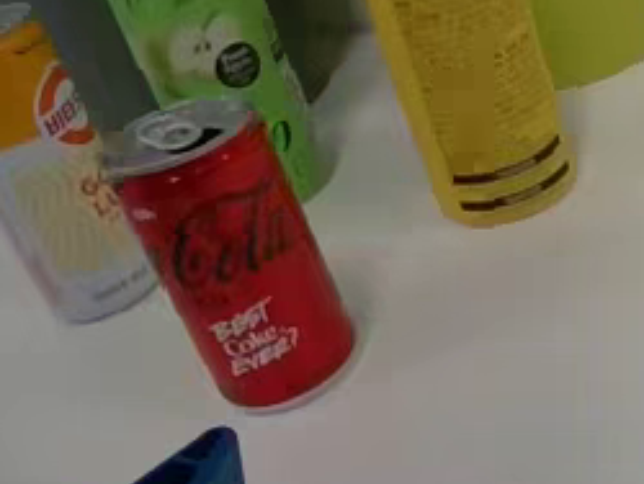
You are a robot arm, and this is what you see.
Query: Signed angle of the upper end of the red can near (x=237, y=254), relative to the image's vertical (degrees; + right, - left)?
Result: -23
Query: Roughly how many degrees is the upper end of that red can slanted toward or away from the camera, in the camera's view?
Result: 24 deg toward
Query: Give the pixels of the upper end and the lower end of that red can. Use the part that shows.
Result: (x=173, y=106) and (x=300, y=399)
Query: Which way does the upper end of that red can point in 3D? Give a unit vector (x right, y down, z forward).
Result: (-0.33, -0.85, -0.41)
